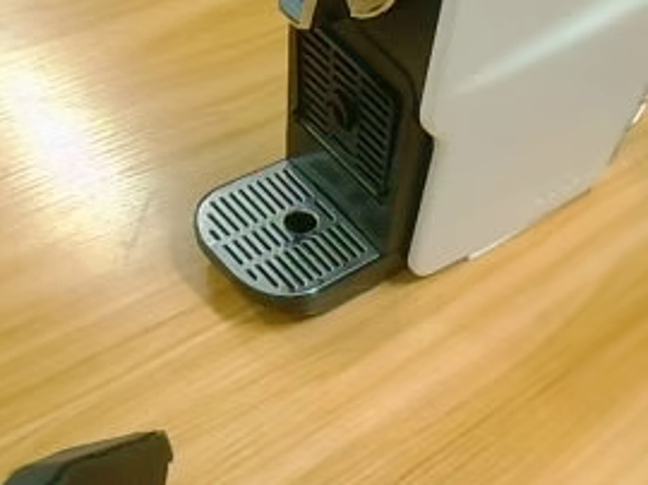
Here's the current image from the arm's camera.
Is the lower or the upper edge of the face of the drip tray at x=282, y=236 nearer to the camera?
The lower edge
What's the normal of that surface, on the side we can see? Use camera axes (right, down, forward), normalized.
(0.11, -0.68, -0.72)
